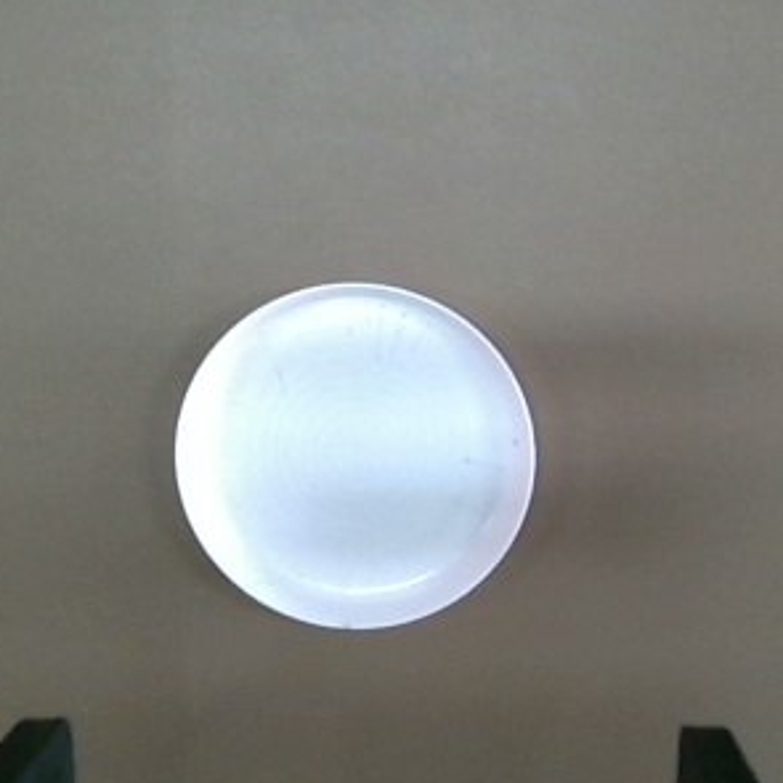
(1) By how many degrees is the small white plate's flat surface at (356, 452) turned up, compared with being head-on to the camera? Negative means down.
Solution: -15
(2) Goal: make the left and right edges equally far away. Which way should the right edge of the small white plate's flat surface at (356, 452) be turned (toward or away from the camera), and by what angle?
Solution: Turn it 4° away from the camera
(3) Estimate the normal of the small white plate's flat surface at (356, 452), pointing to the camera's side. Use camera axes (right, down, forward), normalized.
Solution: [-0.04, 0.20, -0.98]
